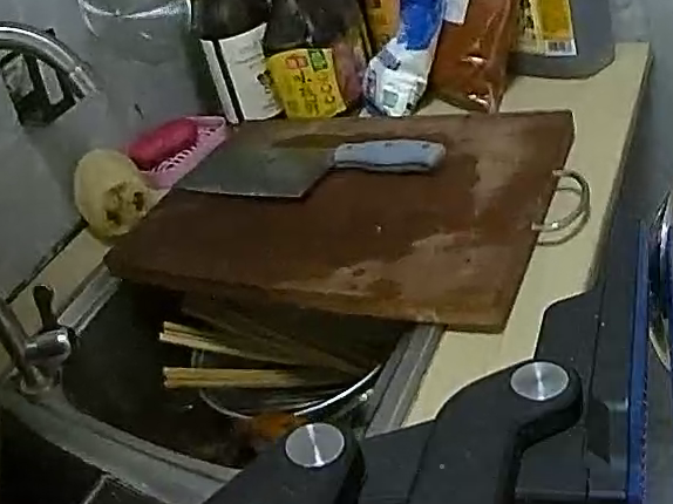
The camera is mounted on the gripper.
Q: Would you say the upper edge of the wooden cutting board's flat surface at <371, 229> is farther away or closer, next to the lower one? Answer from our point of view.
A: Farther away
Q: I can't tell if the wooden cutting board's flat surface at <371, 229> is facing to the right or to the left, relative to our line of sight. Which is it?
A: Left
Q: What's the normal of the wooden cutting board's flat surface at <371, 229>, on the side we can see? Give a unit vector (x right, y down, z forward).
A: (-0.31, -0.78, -0.54)
